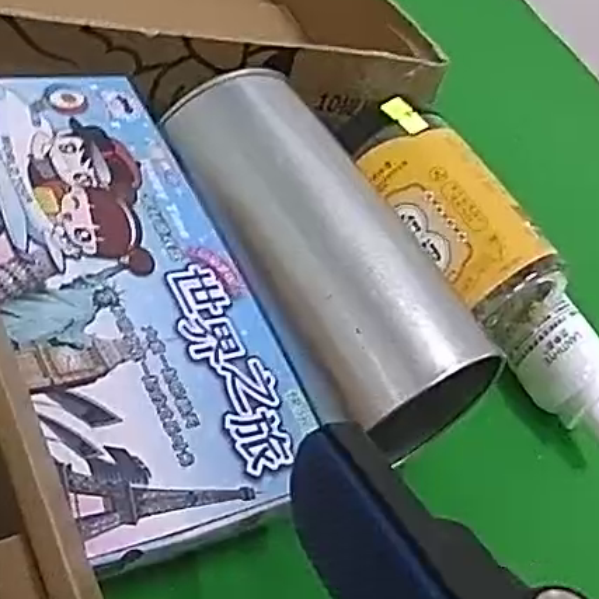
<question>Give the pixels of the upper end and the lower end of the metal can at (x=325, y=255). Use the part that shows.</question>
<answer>(x=201, y=84) and (x=439, y=431)</answer>
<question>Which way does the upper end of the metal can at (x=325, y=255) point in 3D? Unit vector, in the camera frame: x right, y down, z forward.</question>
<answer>x=-0.52, y=-0.78, z=0.36</answer>
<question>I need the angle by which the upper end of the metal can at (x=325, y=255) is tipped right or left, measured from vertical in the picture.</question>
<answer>left by 34 degrees</answer>
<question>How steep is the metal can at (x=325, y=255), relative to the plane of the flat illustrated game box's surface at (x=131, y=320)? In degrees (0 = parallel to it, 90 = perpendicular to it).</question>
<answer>3 degrees</answer>
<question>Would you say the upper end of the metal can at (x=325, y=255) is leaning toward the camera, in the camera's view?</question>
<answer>no</answer>
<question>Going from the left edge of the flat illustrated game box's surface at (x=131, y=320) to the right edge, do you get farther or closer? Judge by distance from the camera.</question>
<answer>farther</answer>
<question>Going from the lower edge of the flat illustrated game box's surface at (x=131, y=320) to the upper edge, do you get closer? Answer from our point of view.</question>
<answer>no</answer>
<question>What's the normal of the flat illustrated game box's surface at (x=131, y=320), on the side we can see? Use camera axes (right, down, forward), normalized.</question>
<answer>x=0.51, y=-0.56, z=-0.65</answer>
